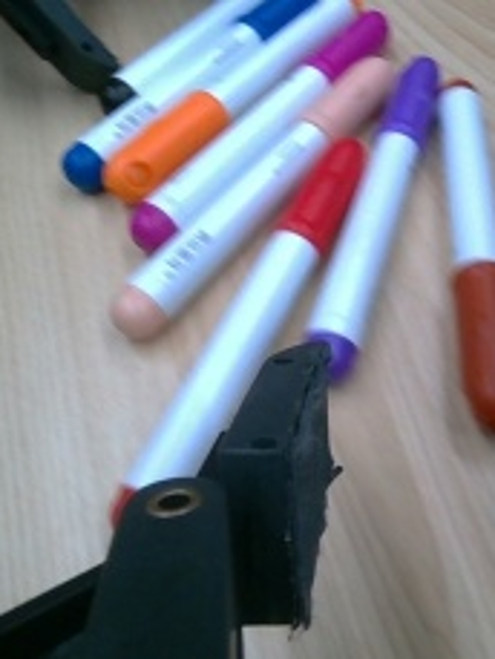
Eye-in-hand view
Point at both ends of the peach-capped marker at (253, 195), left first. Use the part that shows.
(118, 328) and (388, 62)
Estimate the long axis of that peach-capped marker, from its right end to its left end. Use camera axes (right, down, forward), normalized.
x=-0.62, y=0.71, z=-0.33
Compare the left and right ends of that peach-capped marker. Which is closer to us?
Left
